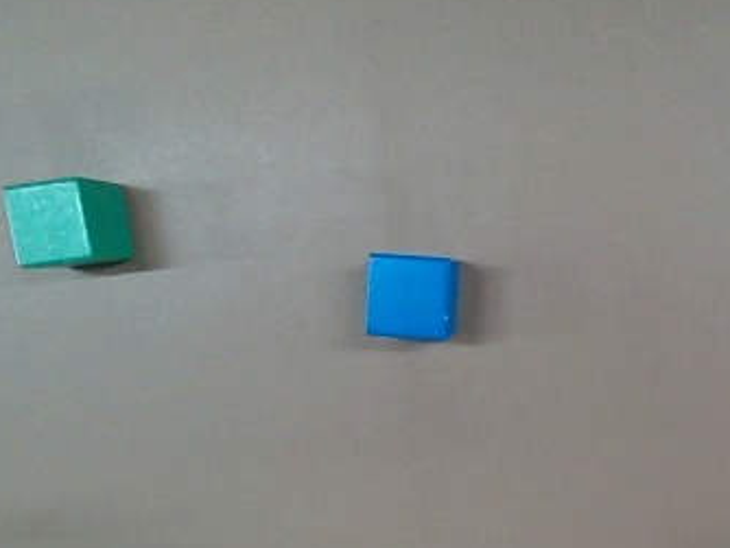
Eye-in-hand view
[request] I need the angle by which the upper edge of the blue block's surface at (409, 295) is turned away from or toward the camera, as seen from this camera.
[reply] Toward by 2°
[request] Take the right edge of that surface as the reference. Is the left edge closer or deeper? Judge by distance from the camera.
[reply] Deeper
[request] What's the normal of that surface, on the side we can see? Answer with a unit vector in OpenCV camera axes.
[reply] x=-0.25, y=0.01, z=-0.97
